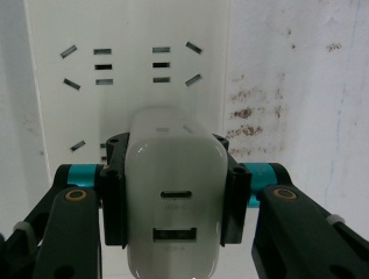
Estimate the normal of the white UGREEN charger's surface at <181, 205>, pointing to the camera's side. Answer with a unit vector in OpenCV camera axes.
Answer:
(0.21, 0.27, -0.94)
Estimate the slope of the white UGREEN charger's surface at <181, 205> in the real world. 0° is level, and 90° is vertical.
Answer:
1°
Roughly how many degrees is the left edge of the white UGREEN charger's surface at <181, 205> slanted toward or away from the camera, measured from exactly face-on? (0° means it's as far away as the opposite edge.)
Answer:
toward the camera by 12°
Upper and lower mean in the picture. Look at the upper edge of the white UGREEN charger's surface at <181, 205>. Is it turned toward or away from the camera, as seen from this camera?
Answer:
toward the camera
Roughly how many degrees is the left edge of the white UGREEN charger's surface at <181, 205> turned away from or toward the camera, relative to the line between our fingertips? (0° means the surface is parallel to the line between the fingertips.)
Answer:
toward the camera by 2°
